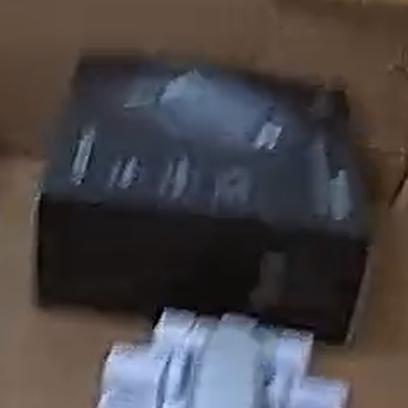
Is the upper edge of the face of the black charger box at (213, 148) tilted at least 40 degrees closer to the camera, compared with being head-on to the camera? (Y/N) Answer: N
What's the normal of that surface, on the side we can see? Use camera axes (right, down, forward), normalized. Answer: (0.11, -0.83, -0.54)
